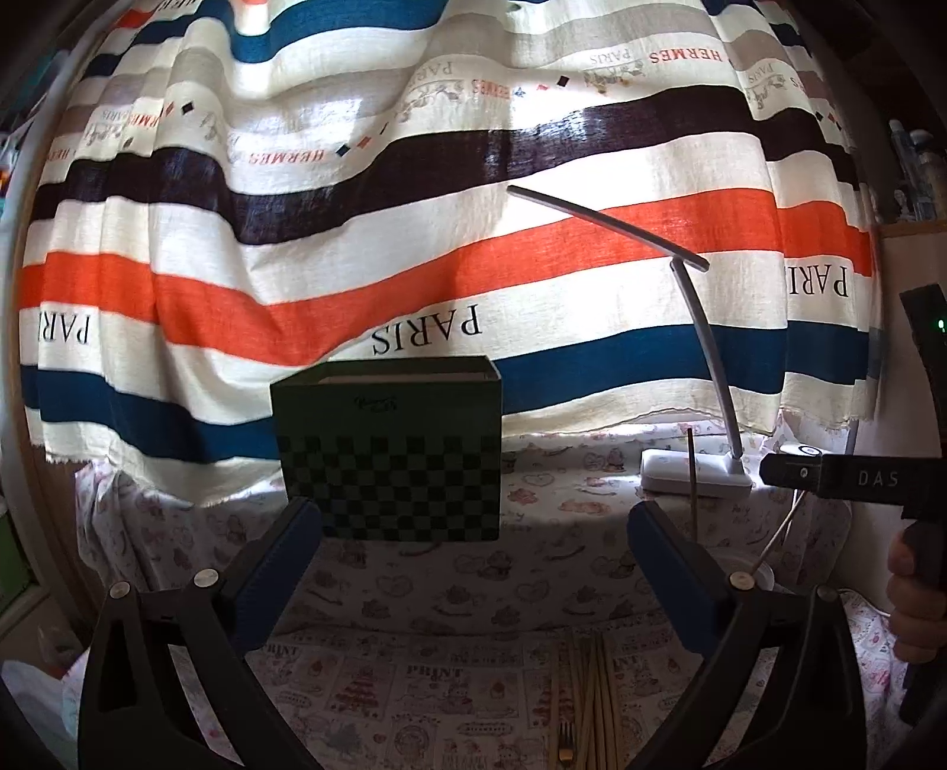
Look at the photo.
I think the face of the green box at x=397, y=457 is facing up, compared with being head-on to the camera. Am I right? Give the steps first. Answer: Normal (right, down, forward): x=0.04, y=0.20, z=-0.98
Result: No
